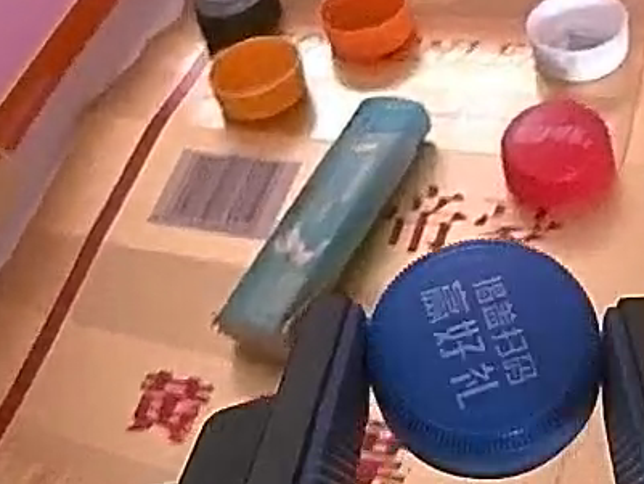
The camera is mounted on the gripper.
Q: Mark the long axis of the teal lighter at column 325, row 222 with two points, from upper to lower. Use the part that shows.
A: column 410, row 98 and column 241, row 347
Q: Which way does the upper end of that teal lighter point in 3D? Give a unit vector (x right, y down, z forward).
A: [0.51, -0.76, 0.40]
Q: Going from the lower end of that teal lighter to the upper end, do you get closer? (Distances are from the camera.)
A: no
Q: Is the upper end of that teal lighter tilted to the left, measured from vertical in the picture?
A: no
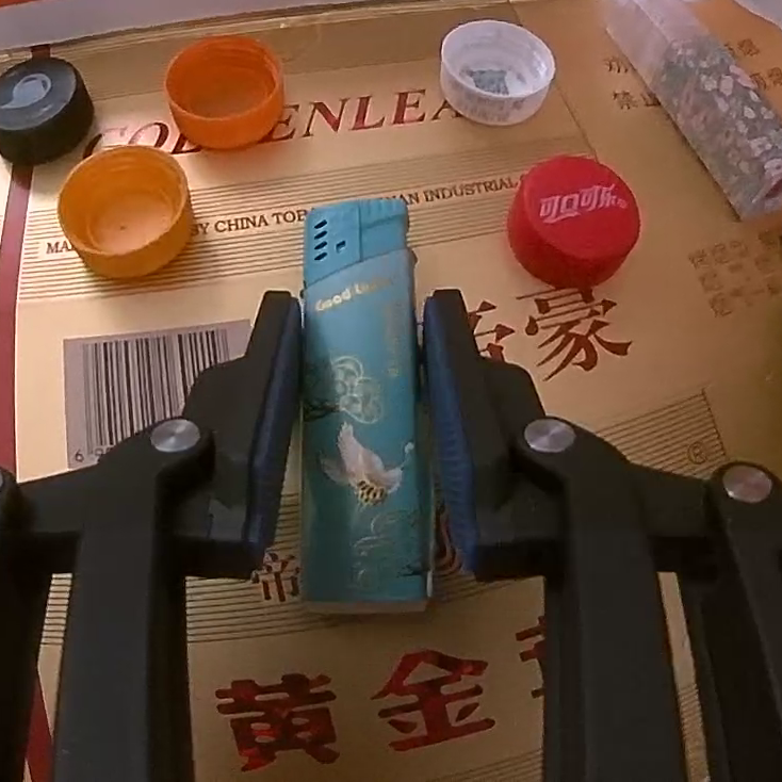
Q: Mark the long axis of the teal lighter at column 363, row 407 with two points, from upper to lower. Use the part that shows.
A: column 358, row 200 and column 368, row 611
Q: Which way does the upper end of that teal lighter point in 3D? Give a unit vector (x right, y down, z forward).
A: [-0.04, -0.96, 0.27]
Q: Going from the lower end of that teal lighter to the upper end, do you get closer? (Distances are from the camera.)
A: no
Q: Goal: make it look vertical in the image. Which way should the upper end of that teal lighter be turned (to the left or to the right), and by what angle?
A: turn it 1° right
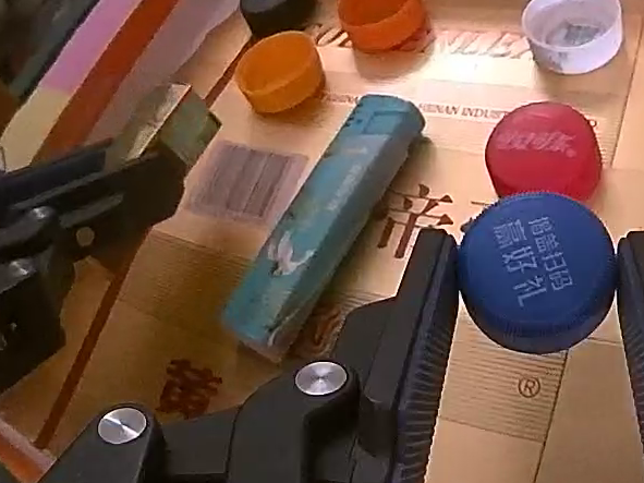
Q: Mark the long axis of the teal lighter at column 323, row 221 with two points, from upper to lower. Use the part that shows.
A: column 401, row 95 and column 248, row 348
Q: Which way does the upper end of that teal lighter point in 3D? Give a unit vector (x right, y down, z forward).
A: [0.51, -0.84, 0.19]
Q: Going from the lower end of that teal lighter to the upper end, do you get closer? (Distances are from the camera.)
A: no
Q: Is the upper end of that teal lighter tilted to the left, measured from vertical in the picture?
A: no
